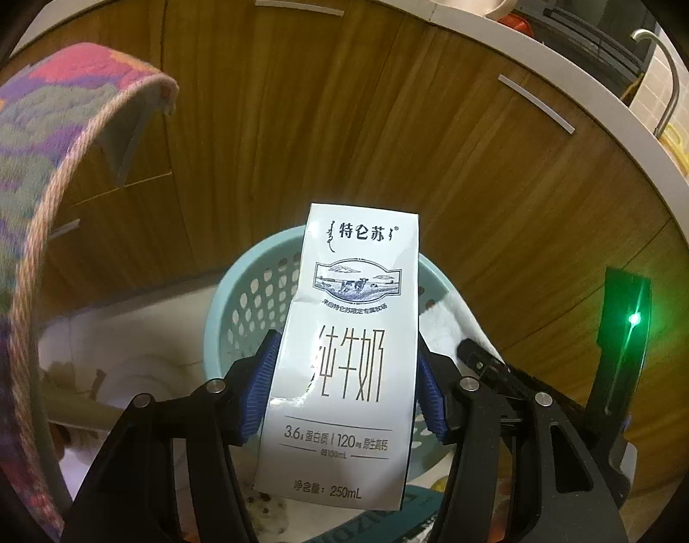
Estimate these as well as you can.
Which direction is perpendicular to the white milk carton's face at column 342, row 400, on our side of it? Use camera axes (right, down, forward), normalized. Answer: (-0.01, -0.50, -0.87)
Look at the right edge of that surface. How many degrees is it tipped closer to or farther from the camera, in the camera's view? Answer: 1 degree closer
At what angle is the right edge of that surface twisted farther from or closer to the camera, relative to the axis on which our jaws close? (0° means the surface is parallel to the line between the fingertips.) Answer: 1 degree closer
